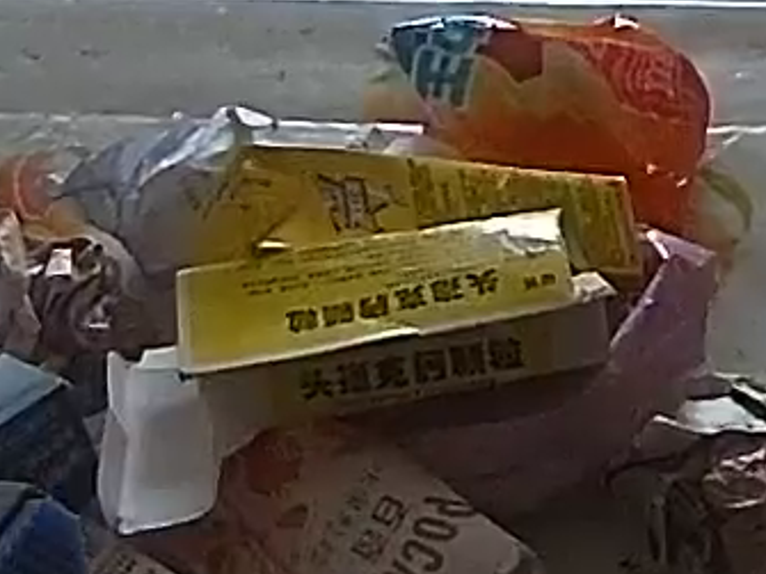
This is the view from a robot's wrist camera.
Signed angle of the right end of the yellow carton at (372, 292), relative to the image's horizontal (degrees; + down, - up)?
-10
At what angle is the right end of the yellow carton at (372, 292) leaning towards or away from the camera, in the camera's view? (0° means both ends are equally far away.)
towards by 3 deg
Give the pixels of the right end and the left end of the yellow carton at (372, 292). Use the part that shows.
(570, 256) and (174, 326)
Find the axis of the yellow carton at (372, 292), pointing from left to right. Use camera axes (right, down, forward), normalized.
x=0.98, y=-0.18, z=-0.05
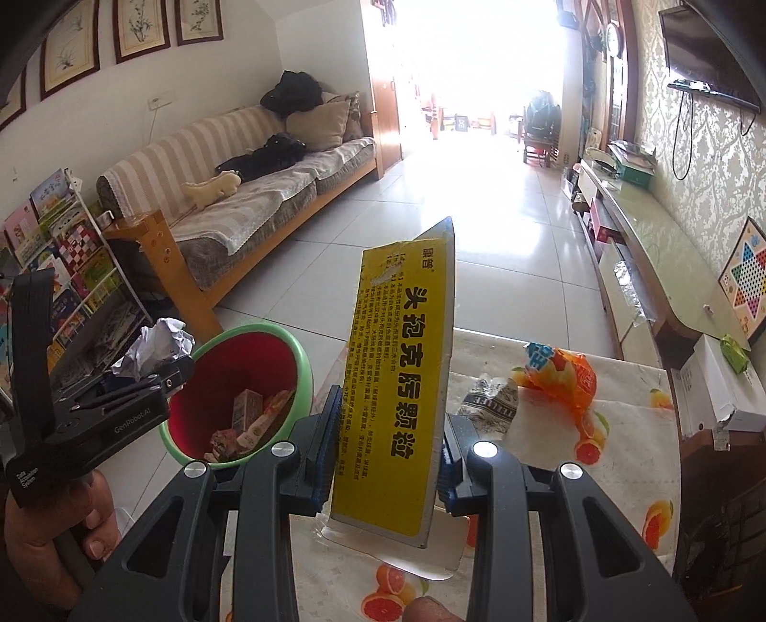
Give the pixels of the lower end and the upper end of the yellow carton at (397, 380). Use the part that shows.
(378, 543) and (411, 214)
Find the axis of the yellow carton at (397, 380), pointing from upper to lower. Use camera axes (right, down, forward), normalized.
x=-0.10, y=0.94, z=-0.32
